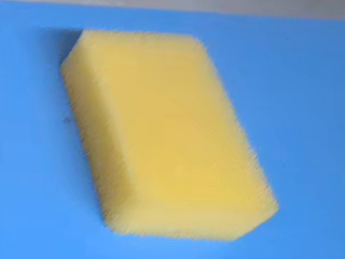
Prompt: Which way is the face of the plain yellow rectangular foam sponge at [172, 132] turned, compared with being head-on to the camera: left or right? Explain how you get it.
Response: Normal (right, down, forward): (0.54, -0.58, -0.61)
Result: Right

